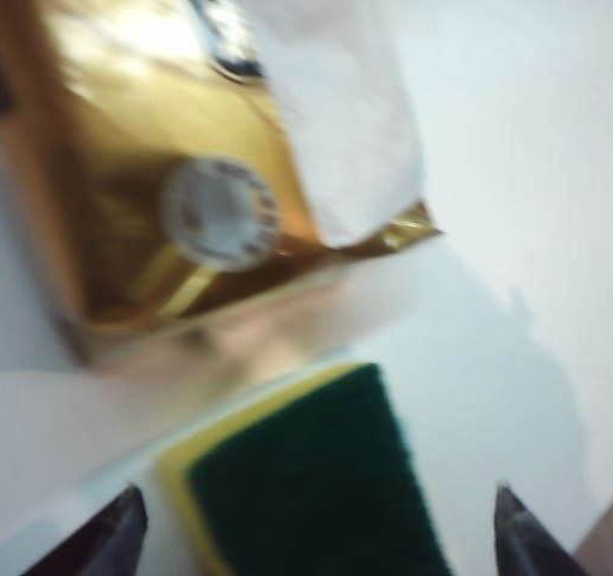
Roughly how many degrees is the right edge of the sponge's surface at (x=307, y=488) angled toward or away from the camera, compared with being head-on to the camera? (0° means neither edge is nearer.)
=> 32 deg away
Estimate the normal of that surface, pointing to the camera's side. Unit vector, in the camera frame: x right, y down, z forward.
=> (0.51, -0.16, -0.84)
